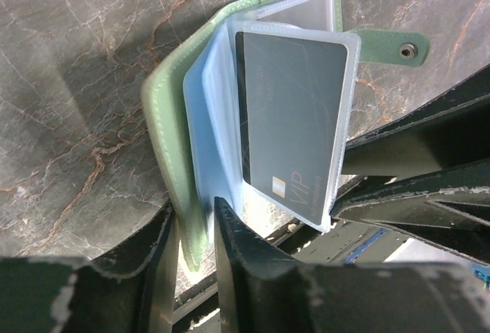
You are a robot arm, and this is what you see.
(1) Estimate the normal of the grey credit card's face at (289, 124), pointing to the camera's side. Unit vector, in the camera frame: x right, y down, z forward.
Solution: (-0.61, 0.43, -0.67)
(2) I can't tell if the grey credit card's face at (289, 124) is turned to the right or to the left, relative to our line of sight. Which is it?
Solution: Left.
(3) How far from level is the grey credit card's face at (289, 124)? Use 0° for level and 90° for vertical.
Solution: 76 degrees.
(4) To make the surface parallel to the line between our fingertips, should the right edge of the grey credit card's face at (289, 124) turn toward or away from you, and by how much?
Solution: Turn it 45 degrees away from me.
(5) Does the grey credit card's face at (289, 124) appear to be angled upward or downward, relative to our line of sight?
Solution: Down.
